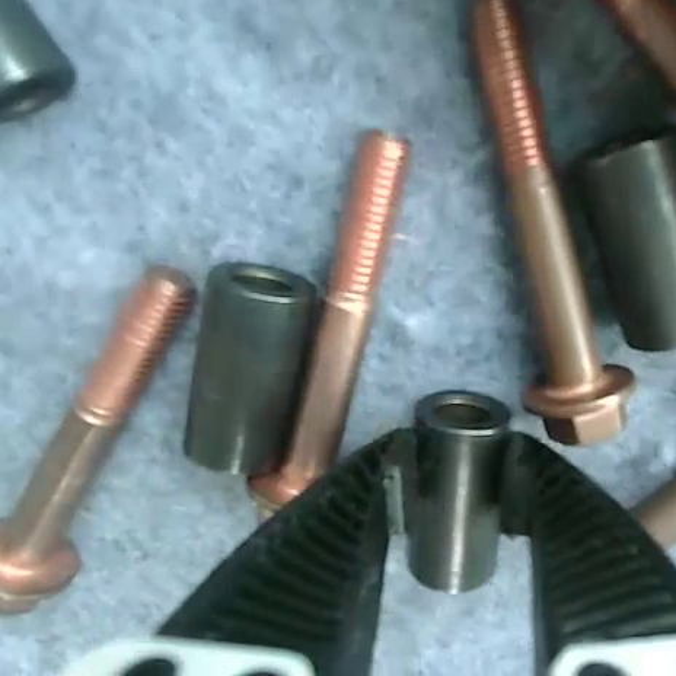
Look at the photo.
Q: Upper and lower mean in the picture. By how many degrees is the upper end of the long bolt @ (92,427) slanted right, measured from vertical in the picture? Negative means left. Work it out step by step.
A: Ends: upper (174,269); lower (2,611)
Result: 27
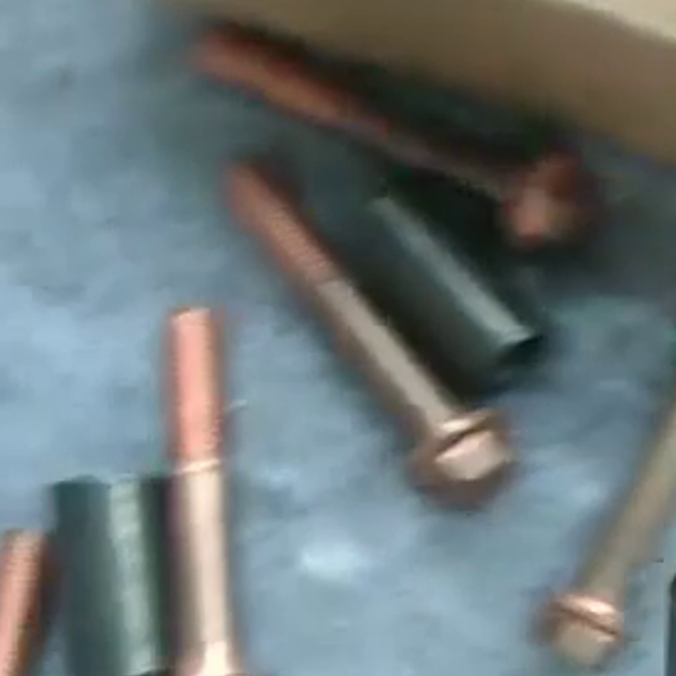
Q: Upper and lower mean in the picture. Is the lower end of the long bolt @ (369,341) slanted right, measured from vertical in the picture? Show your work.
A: Ends: lower (492,495); upper (230,167)
Result: yes
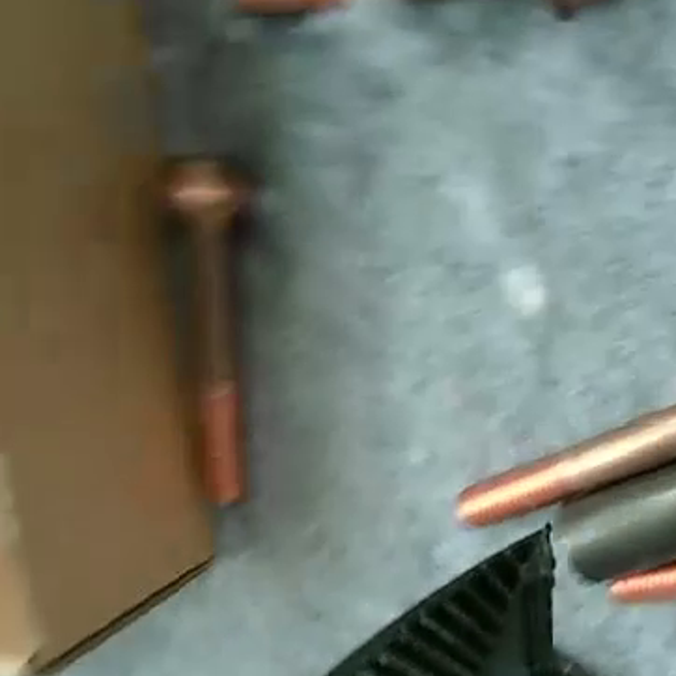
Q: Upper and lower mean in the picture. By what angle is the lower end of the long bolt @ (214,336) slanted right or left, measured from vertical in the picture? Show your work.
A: Ends: lower (224,504); upper (203,159)
Result: 3° right
